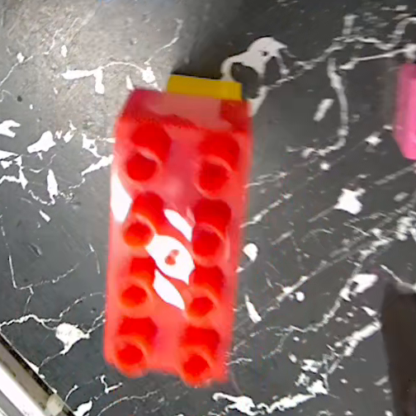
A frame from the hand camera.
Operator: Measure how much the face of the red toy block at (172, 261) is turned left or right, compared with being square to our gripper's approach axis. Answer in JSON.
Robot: {"direction": "left", "degrees": 3}
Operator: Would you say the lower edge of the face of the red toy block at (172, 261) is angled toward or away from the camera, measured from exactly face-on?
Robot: Away
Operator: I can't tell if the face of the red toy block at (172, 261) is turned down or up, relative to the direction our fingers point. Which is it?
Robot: Up
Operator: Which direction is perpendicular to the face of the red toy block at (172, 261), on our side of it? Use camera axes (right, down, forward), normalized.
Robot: (-0.04, 0.54, -0.84)
